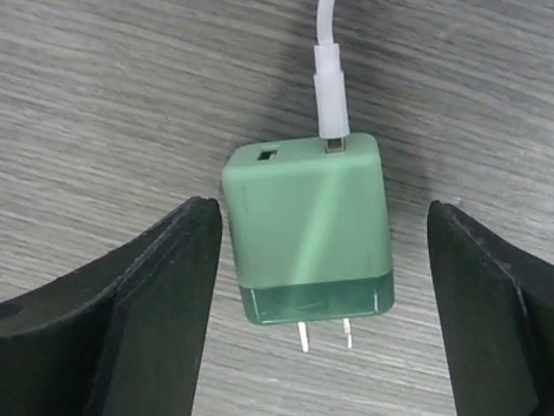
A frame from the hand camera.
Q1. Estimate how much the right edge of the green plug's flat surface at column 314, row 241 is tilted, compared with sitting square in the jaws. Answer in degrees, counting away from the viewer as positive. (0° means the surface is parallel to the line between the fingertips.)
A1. -2

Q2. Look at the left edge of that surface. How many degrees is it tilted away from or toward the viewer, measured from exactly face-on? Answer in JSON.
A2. {"direction": "away", "degrees": 4}

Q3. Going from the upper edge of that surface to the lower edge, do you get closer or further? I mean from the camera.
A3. Further

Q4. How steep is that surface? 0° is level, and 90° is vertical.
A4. 5 degrees

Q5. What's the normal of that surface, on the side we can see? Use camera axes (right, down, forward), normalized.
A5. (-0.13, 0.32, -0.94)

